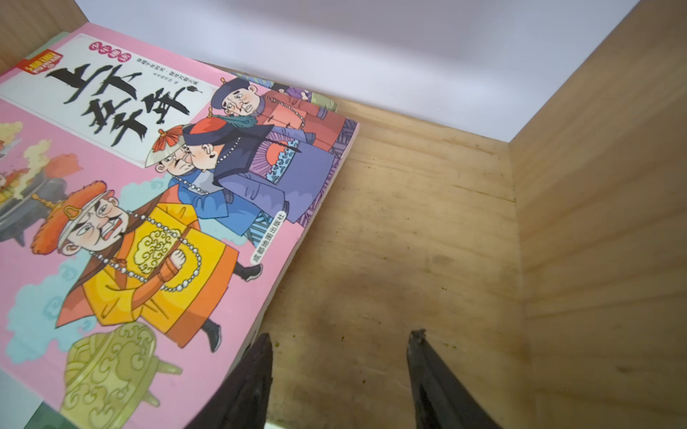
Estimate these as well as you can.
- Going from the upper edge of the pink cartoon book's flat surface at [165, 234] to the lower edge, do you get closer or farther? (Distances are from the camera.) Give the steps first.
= Normal (right, down, forward): x=0.10, y=-0.44, z=-0.89
Result: Closer.
